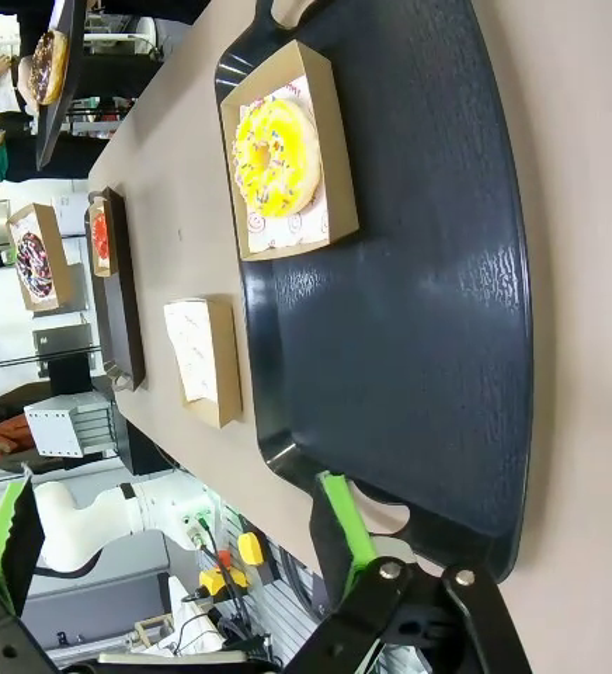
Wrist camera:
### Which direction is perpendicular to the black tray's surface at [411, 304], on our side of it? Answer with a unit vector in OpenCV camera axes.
(-0.82, 0.14, -0.56)

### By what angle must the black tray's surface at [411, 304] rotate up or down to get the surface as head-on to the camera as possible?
Turn it up by 8°.

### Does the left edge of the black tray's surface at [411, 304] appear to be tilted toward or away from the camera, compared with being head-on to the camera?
Away from the camera.

